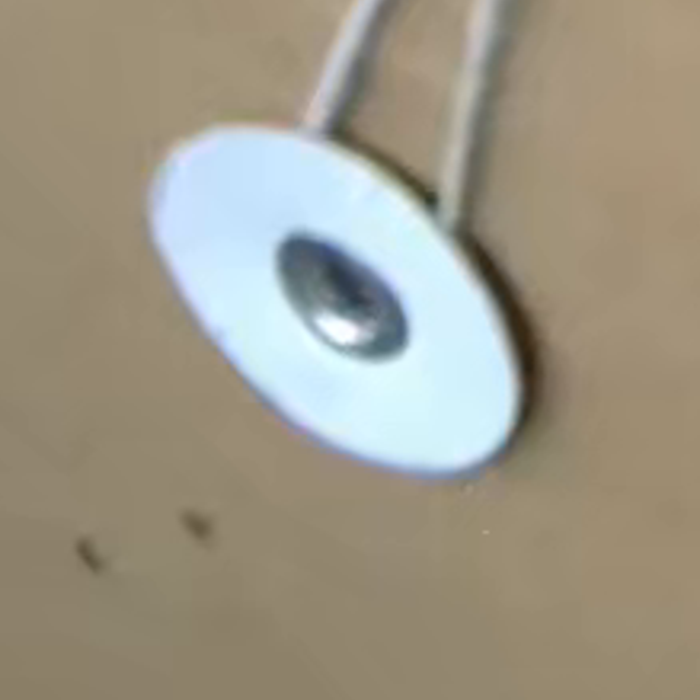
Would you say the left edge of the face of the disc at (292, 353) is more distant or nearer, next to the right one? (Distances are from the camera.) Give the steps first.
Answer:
Normal (right, down, forward): (-0.64, 0.63, -0.43)
Result: More distant.
